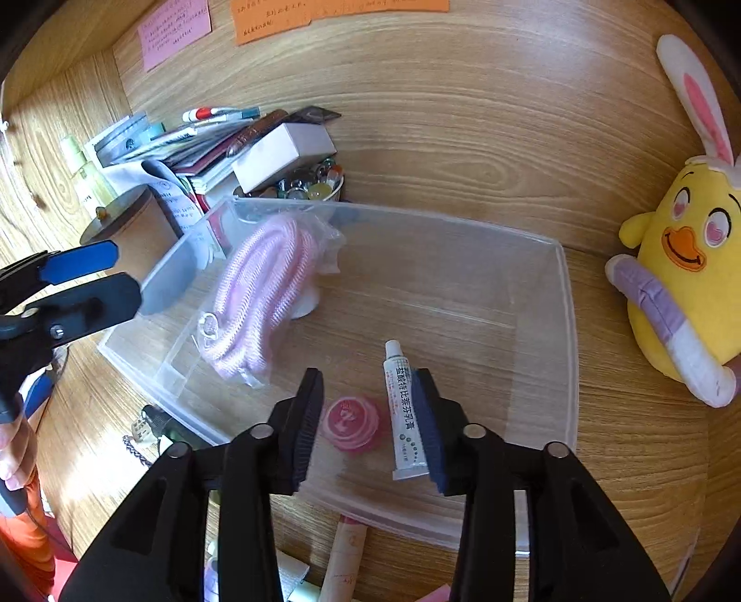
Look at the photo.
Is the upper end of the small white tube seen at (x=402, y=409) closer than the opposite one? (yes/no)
No
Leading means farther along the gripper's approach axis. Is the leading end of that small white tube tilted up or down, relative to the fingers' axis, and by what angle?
Up by 40 degrees
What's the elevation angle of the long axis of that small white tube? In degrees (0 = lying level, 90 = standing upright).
3 degrees
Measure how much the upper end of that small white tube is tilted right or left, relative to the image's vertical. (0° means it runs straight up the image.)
Left by 6 degrees
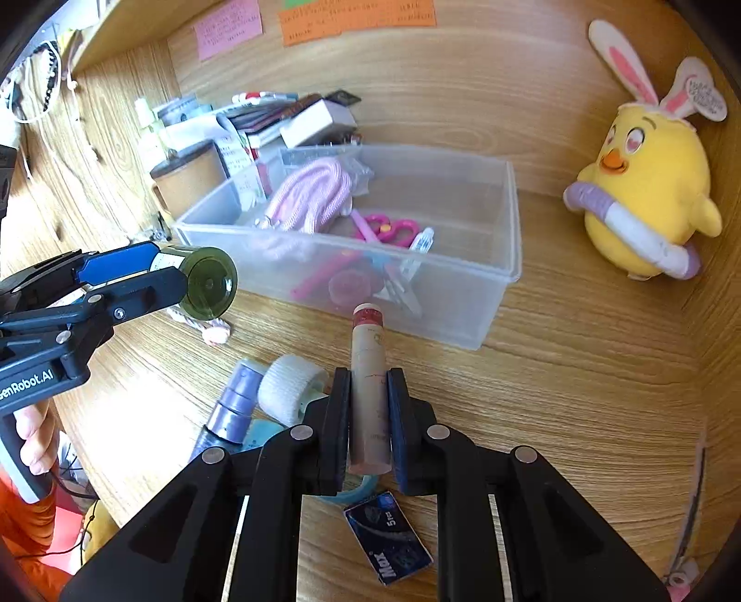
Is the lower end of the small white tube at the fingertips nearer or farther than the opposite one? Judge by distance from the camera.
Nearer
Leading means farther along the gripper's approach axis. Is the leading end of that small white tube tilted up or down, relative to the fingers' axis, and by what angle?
Up by 24 degrees
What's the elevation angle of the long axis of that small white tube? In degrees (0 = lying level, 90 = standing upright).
11 degrees
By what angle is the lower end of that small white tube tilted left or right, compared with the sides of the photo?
Right by 1 degree
